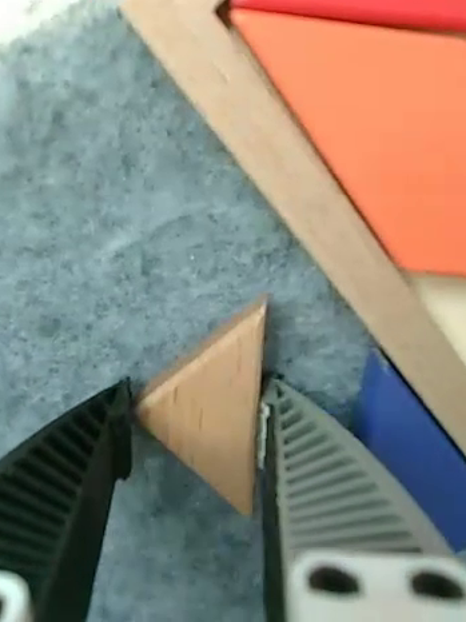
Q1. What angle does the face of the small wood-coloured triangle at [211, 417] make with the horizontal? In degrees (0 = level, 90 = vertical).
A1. 3 degrees

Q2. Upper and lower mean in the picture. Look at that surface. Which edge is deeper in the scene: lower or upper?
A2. lower

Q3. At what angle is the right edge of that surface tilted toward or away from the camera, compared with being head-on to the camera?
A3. 0 degrees

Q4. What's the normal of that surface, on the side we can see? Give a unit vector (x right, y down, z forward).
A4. [0.04, 0.40, -0.92]

